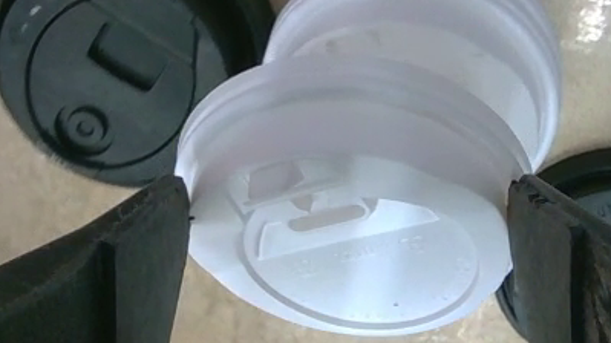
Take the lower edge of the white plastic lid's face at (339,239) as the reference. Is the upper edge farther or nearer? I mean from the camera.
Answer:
Nearer
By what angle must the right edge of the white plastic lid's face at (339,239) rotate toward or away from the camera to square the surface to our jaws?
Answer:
0 deg
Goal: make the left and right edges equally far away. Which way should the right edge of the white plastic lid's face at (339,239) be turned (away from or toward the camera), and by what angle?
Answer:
Turn it 2 deg away from the camera
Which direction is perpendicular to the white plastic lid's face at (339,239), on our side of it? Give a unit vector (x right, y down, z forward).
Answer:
x=-0.05, y=0.71, z=-0.70
